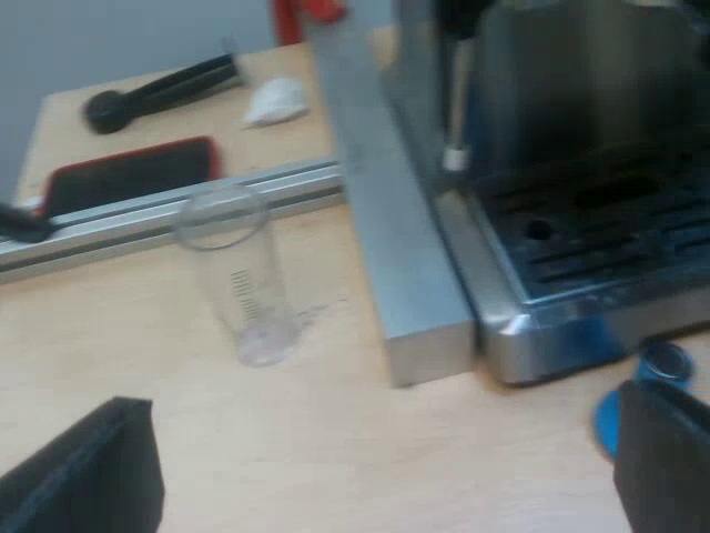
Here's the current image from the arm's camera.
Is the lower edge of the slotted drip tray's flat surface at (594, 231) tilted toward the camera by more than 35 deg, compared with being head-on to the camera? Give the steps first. Normal (right, down, forward): x=-0.14, y=-0.69, z=-0.71
Result: yes
